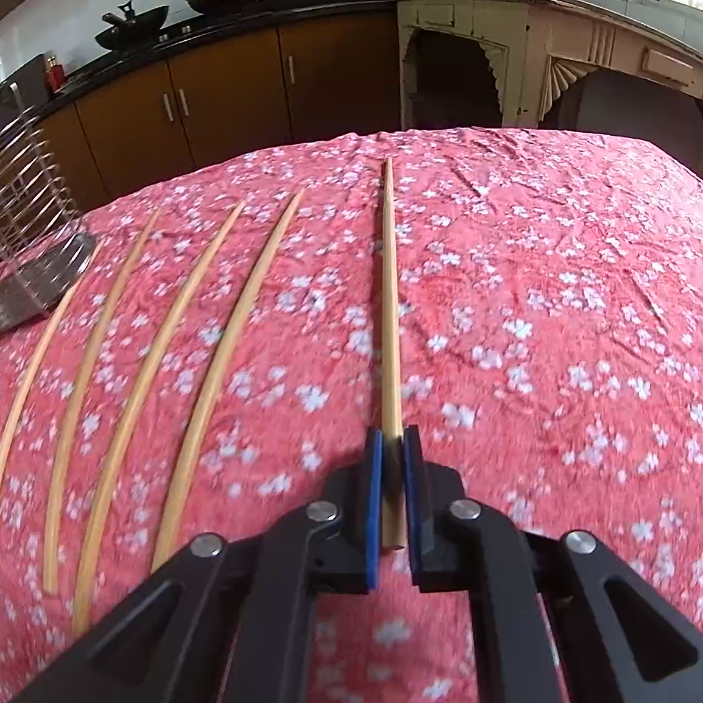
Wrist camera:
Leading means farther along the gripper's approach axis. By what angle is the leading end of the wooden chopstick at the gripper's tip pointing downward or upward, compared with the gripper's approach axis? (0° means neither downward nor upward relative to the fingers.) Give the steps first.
Ends: upper (387, 158); lower (394, 549)
Axis, lower to upper (right, down, forward): x=0.05, y=-0.79, z=0.61
Fingers: x=0.10, y=-0.27, z=0.96
Result: Up by 37 degrees
